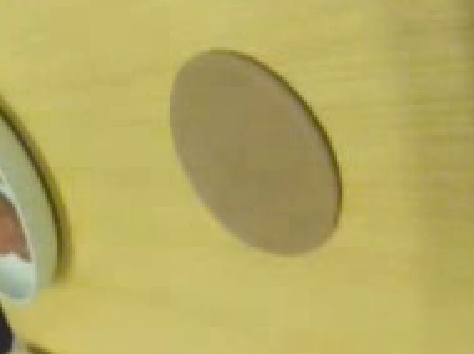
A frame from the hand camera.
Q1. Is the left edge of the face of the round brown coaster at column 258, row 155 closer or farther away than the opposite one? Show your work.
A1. Normal (right, down, forward): x=-0.72, y=0.41, z=-0.56
Result: Farther away

